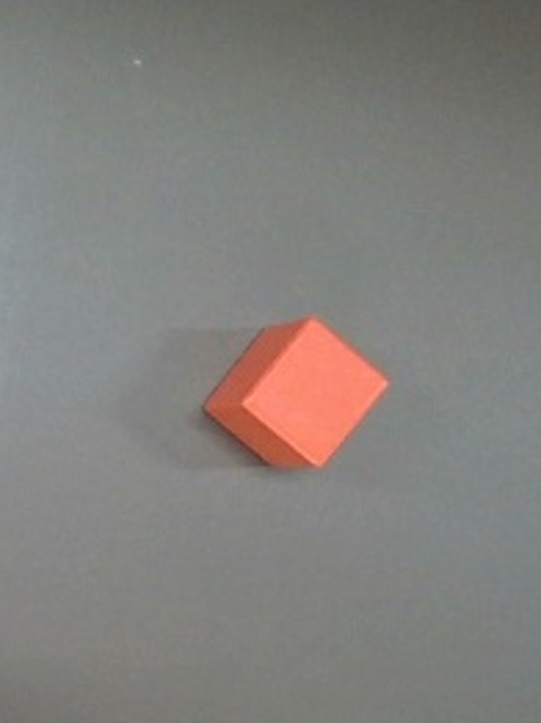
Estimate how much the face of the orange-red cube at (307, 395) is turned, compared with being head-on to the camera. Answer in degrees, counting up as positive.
-3

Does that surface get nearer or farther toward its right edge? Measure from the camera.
farther

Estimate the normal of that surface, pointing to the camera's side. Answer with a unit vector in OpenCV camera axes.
[0.39, 0.02, -0.92]

